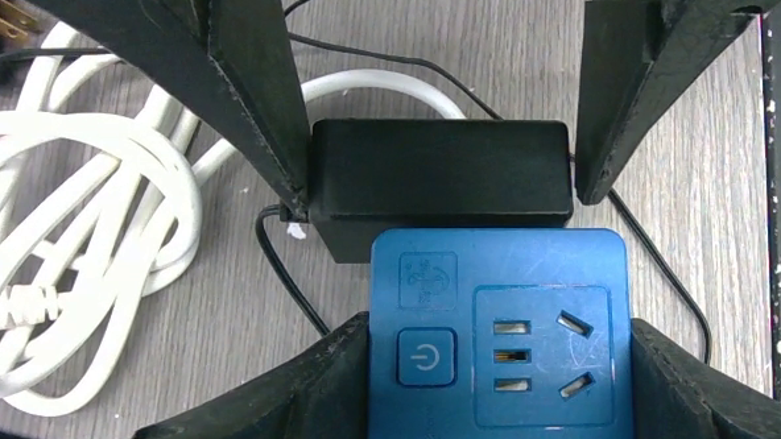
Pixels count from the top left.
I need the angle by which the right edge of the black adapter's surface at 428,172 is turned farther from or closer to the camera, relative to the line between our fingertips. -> farther from the camera by 5°
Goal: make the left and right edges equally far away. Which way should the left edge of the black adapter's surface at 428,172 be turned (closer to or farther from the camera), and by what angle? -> turn it closer to the camera by 3°
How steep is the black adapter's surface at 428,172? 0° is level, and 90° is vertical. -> 6°
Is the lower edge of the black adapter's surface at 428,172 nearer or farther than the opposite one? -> nearer
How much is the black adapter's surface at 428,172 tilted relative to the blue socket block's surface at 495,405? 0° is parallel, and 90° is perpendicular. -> 3°
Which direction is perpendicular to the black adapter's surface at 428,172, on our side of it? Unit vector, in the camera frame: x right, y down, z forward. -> (-0.11, -0.31, -0.94)
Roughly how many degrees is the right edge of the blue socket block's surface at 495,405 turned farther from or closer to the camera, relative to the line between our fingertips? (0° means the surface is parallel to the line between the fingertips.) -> farther from the camera by 3°
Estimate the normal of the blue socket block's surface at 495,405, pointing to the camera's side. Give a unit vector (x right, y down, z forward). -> (-0.14, -0.26, -0.95)
